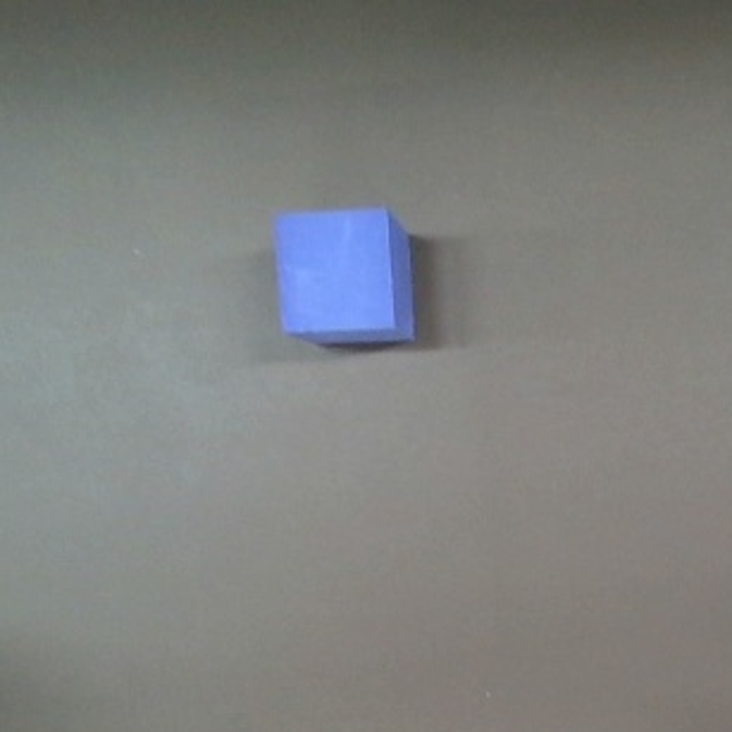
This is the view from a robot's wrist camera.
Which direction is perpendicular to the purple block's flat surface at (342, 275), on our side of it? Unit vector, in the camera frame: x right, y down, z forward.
(-0.19, -0.06, -0.98)
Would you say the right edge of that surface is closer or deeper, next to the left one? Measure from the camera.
Closer
